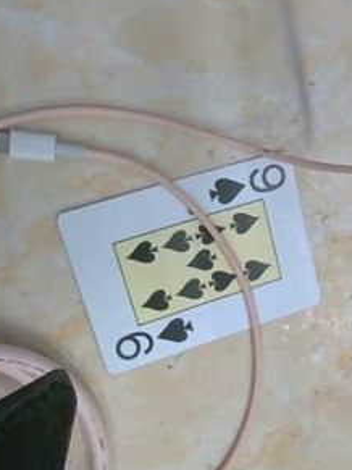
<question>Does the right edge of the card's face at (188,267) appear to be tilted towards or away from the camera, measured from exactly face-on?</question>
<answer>Away.</answer>
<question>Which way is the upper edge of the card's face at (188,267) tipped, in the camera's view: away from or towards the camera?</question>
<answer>Towards.</answer>
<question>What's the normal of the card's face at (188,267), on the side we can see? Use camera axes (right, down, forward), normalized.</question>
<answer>[0.18, 0.17, -0.97]</answer>
